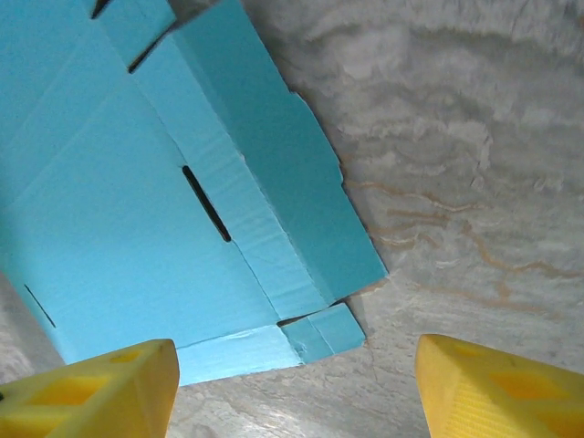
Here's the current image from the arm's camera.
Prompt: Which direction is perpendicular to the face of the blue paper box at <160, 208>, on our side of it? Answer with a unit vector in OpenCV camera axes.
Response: (-0.42, 0.36, -0.84)

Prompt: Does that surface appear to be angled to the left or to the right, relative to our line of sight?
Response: Left

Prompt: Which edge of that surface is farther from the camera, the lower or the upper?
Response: Lower

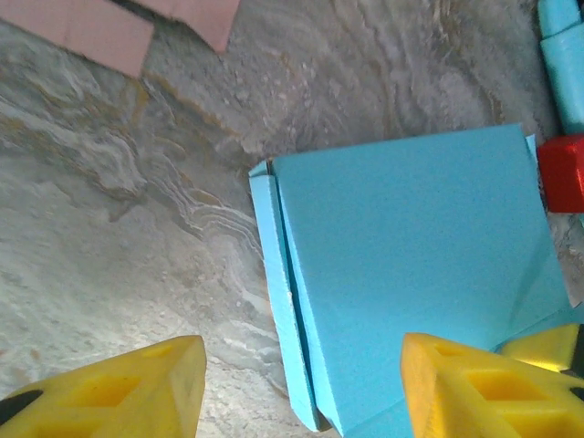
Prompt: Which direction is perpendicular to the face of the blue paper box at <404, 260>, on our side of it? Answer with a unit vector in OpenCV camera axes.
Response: (0.40, -0.14, -0.90)

